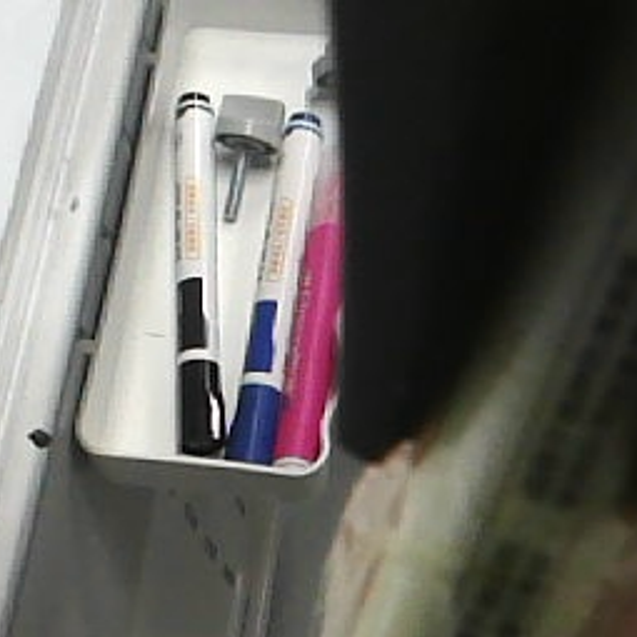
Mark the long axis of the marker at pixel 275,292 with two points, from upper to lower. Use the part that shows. 305,112 and 248,461
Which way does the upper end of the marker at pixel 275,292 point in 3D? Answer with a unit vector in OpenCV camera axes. [0.12, -0.85, 0.52]
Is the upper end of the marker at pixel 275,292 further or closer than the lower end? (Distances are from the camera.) further
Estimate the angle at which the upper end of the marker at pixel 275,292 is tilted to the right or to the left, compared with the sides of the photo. 9 deg right
